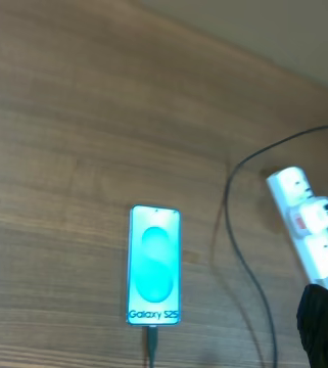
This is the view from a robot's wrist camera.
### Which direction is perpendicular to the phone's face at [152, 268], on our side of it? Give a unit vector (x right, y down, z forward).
x=0.40, y=-0.27, z=-0.88

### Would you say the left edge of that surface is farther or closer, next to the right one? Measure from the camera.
Closer.

